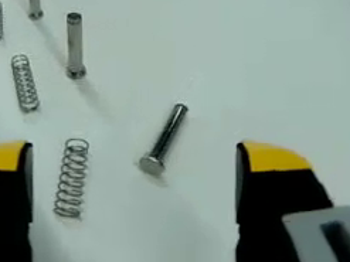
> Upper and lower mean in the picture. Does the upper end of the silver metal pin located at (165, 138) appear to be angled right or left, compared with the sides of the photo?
Right
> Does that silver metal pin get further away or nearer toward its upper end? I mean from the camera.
Further away
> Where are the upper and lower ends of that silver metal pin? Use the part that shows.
(183, 104) and (147, 173)
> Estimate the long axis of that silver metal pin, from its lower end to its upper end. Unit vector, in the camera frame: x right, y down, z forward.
[0.33, -0.68, 0.65]
